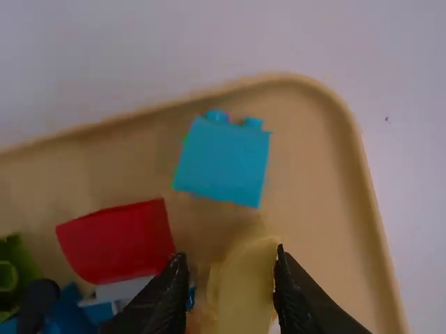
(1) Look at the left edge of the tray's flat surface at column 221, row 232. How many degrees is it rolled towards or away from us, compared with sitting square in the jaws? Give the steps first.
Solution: Normal (right, down, forward): (-0.04, 0.03, -1.00)
Line between the fingertips: (1.00, -0.01, -0.03)
Result: Away from us by 1 deg
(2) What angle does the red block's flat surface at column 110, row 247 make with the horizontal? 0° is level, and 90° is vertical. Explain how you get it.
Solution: Normal (right, down, forward): (-0.02, 0.12, -0.99)
Up: (-0.04, 0.00, -1.00)
Result: 7 deg
